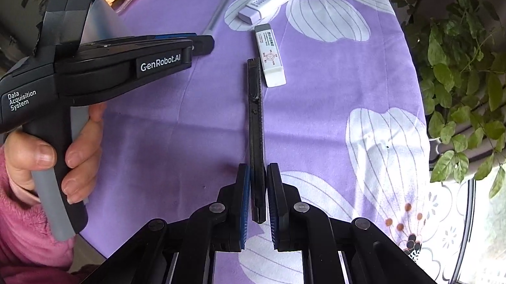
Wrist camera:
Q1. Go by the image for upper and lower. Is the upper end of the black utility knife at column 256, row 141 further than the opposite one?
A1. Yes

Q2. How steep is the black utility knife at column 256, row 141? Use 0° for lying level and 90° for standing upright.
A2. 0°

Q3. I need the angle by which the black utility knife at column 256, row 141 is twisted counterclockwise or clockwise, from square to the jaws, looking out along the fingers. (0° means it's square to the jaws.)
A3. CCW by 3°

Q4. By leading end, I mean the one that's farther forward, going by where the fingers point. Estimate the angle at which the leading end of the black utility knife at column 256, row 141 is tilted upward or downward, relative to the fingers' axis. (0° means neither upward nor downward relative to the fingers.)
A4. Up by 53°

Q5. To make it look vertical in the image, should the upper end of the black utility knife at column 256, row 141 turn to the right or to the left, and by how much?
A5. Turn it right by 2°

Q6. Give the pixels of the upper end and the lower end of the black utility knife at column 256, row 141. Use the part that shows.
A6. column 253, row 57 and column 260, row 224

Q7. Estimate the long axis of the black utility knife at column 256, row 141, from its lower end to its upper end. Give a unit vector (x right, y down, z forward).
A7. [-0.03, -0.97, 0.26]

